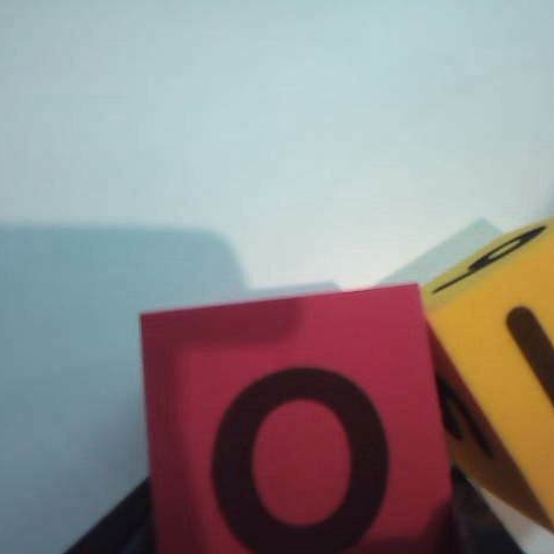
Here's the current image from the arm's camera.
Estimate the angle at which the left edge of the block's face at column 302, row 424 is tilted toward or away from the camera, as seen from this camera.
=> 0°
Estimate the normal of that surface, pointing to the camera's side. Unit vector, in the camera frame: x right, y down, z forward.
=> x=-0.05, y=-0.13, z=-0.99
